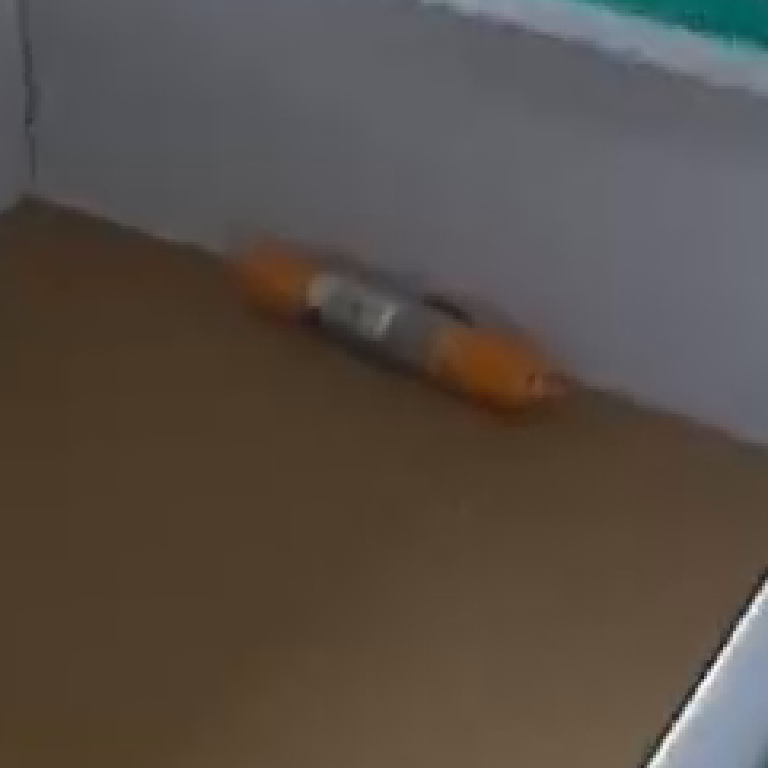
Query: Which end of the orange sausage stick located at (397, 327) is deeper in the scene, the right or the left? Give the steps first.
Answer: Ends: right (562, 397); left (232, 258)
Axis, left to right (right, down, forward): [0.83, 0.36, -0.43]
Result: left
